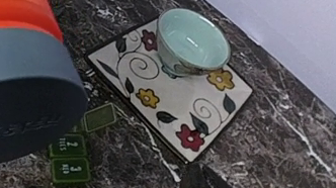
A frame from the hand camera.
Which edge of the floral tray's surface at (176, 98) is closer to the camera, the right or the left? the left edge
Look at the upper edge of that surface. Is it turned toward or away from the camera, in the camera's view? away from the camera
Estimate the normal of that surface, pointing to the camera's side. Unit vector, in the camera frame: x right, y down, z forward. x=0.43, y=-0.59, z=-0.69
